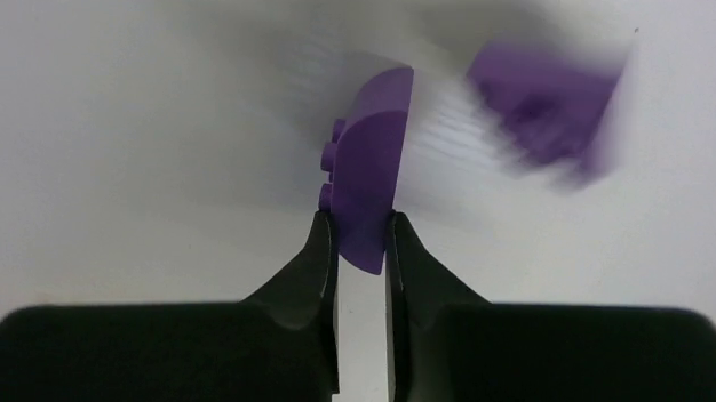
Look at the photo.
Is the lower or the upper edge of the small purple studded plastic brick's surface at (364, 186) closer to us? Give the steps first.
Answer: Normal (right, down, forward): x=-0.08, y=0.56, z=-0.83
Result: upper
